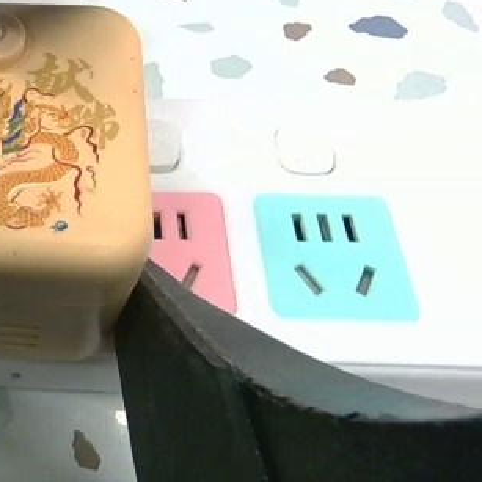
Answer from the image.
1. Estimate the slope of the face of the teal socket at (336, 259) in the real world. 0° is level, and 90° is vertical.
0°.
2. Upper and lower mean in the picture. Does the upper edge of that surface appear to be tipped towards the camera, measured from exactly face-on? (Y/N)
N
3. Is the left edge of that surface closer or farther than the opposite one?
Closer.
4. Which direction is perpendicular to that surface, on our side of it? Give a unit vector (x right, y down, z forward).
x=0.30, y=-0.39, z=-0.87
